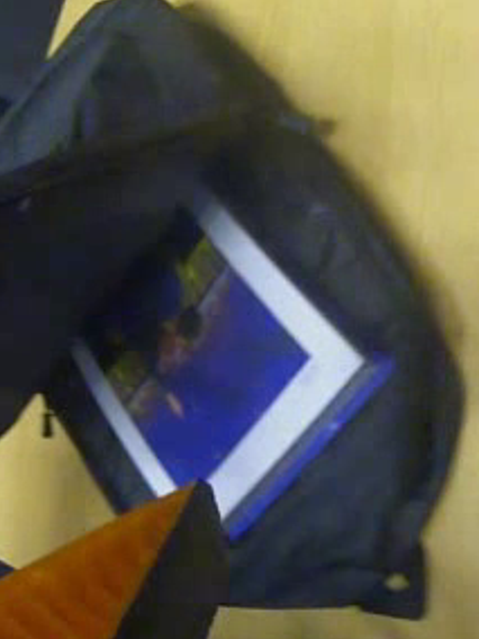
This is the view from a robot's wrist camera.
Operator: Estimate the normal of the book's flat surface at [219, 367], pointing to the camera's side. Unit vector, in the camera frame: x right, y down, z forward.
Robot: (-0.68, -0.04, -0.74)
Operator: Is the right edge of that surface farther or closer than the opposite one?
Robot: Closer
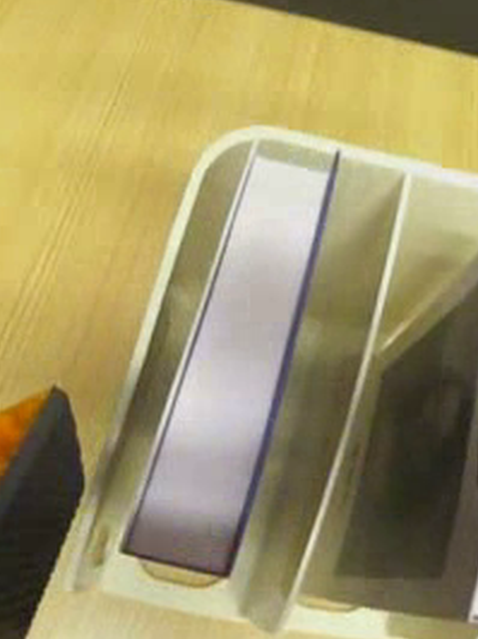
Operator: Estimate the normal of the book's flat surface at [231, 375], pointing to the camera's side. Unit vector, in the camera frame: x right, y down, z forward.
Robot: (0.15, -0.30, -0.94)
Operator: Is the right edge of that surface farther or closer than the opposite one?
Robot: Farther
